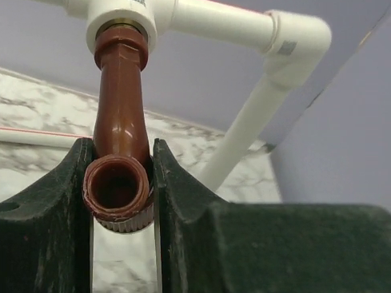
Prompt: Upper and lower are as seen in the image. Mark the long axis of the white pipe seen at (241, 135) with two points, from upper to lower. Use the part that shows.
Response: (277, 83) and (205, 185)

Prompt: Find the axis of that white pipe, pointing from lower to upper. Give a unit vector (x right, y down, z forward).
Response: [0.35, -0.61, -0.71]

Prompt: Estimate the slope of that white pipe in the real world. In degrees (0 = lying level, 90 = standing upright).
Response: 86 degrees

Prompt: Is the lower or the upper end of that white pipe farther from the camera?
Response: lower

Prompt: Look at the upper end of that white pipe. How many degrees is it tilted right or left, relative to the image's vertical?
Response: 35 degrees right

